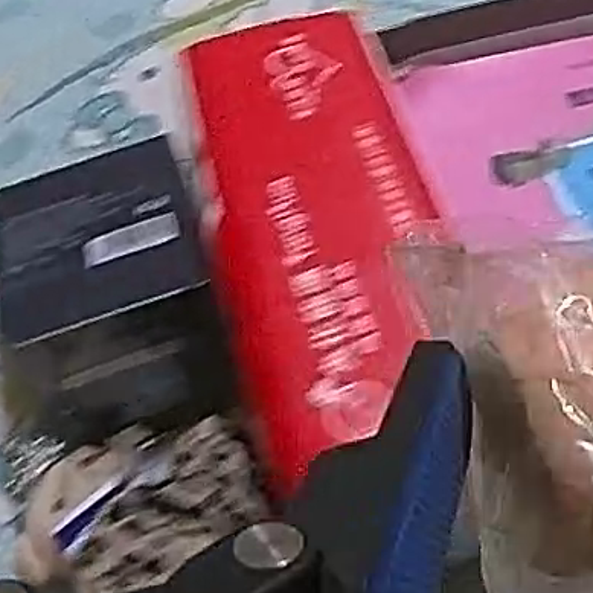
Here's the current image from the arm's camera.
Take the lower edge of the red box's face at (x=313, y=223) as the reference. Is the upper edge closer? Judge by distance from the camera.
no
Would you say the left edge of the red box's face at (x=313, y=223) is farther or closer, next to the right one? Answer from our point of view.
farther
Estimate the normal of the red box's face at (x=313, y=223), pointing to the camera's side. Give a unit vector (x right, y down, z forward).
(-0.14, -0.54, -0.83)
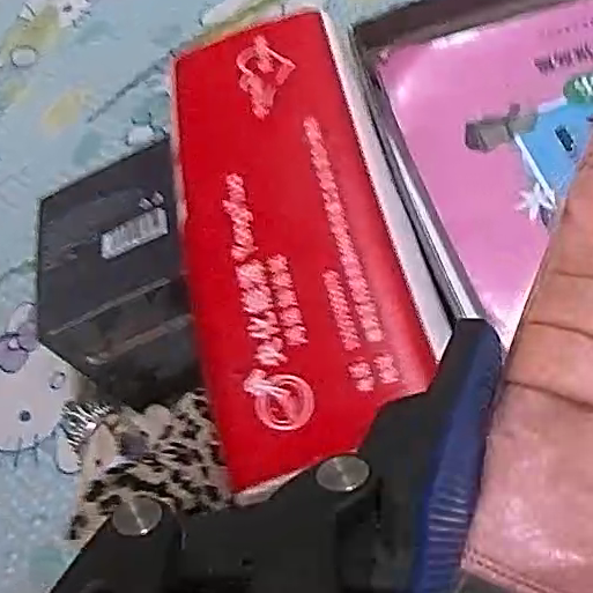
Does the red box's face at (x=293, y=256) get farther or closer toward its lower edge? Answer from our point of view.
closer
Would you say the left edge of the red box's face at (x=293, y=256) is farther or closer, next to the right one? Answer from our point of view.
farther
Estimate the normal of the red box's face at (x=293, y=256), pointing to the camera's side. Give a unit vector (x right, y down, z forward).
(-0.33, -0.42, -0.84)
